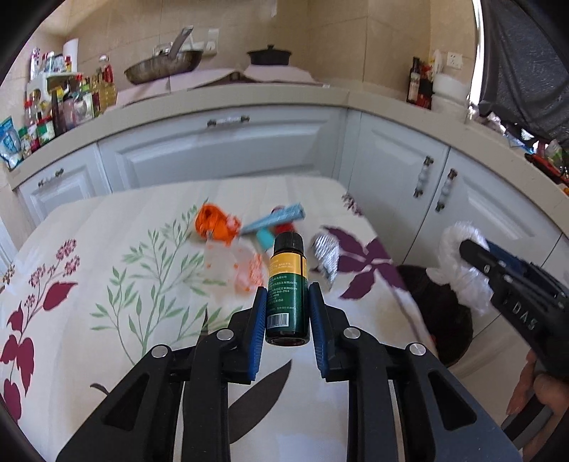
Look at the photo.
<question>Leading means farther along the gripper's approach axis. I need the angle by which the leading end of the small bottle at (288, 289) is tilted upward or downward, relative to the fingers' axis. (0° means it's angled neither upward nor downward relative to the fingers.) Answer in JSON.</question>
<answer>{"direction": "up", "degrees": 33}</answer>
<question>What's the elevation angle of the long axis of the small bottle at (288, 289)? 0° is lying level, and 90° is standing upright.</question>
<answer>8°.</answer>
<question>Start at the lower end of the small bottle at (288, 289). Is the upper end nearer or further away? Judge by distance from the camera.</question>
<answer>Further away.</answer>
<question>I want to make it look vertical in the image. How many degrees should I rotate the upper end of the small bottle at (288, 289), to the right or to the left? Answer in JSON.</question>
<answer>{"turn": "right", "degrees": 2}</answer>
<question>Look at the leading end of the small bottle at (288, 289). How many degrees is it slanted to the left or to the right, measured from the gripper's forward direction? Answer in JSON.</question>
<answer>{"direction": "left", "degrees": 2}</answer>
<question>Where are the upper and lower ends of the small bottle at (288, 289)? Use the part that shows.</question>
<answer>(286, 231) and (290, 346)</answer>
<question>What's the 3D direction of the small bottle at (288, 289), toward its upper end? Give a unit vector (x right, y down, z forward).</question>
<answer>x=-0.02, y=-0.73, z=0.69</answer>
